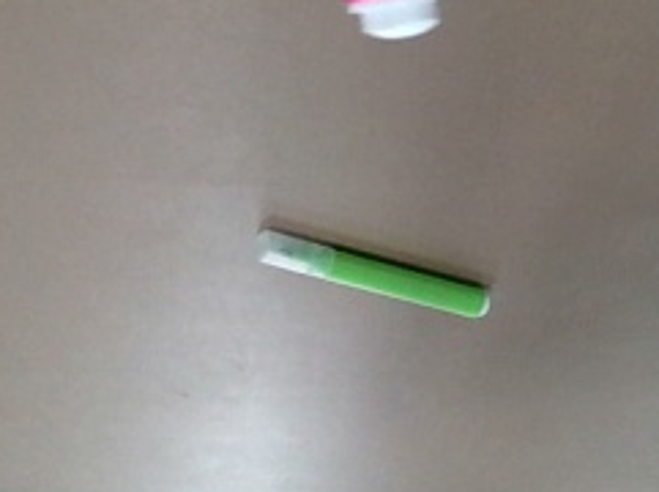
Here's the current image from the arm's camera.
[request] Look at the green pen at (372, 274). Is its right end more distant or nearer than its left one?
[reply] more distant
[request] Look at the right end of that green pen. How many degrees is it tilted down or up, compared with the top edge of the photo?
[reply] down by 15 degrees
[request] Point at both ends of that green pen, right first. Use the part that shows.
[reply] (488, 304) and (257, 244)
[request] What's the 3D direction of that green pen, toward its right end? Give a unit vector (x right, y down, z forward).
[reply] x=0.87, y=0.23, z=0.42
